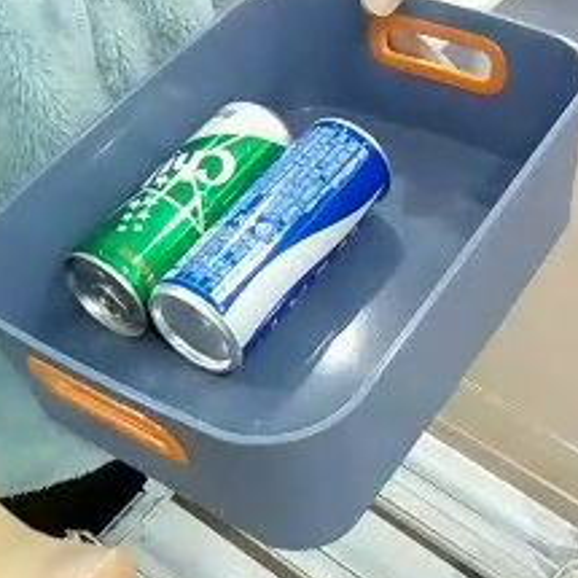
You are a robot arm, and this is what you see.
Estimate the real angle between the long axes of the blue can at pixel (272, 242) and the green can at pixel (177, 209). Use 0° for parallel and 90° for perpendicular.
2 degrees.
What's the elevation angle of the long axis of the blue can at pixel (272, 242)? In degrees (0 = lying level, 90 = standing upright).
3 degrees.
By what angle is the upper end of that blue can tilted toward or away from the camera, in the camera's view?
31 degrees away.
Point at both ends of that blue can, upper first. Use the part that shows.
(370, 136) and (174, 348)
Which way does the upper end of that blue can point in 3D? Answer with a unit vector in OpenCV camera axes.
x=0.58, y=-0.66, z=0.48
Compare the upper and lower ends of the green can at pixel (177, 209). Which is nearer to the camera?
Lower.
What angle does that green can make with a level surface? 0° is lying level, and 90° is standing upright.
3 degrees.
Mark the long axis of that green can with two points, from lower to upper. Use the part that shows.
(83, 309) and (271, 110)
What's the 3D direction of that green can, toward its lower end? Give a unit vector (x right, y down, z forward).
x=-0.56, y=0.67, z=-0.49
